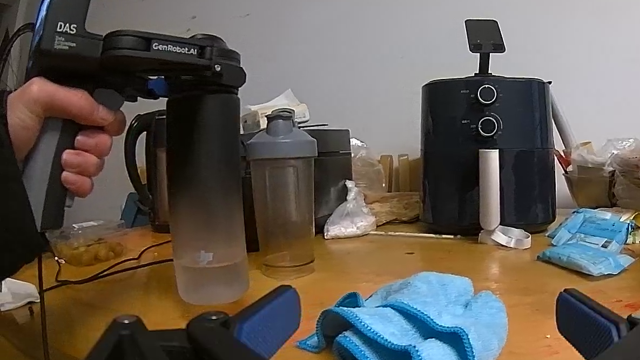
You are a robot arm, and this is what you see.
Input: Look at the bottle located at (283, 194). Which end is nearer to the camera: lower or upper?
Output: The upper end.
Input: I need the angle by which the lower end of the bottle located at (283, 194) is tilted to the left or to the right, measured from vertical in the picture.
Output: To the right by 3°.
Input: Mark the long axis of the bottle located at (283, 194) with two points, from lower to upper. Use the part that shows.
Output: (290, 279) and (281, 108)
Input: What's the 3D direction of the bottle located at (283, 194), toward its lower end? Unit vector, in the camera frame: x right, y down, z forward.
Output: (0.04, 0.99, 0.15)
